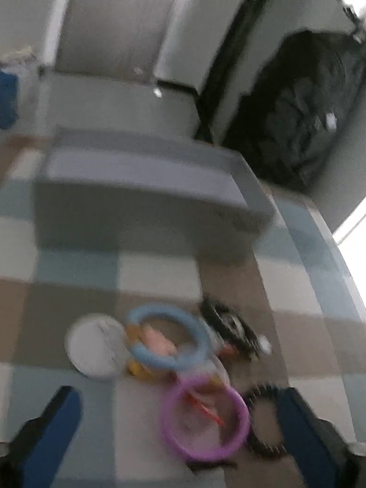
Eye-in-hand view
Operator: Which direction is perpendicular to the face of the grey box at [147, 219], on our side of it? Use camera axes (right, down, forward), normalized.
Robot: x=0.17, y=0.70, z=-0.69
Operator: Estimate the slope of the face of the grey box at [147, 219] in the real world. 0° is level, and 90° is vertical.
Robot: 89°.
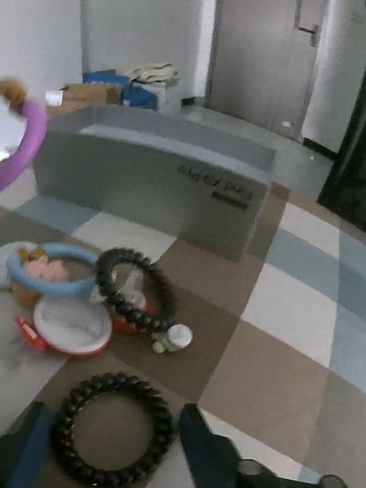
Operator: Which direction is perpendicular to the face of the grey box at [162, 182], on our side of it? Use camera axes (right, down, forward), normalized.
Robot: x=-0.34, y=0.52, z=-0.78
